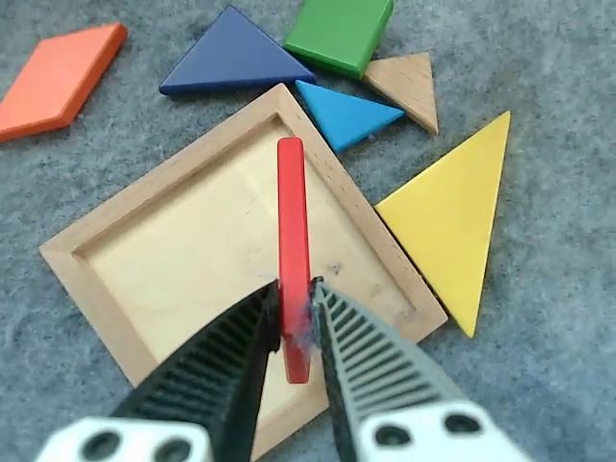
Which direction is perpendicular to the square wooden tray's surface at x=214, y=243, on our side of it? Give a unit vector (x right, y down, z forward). x=0.04, y=-0.01, z=-1.00
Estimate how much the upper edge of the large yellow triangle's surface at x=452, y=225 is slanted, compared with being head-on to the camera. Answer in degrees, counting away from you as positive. 1
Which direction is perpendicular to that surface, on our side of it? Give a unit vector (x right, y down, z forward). x=0.01, y=0.00, z=-1.00
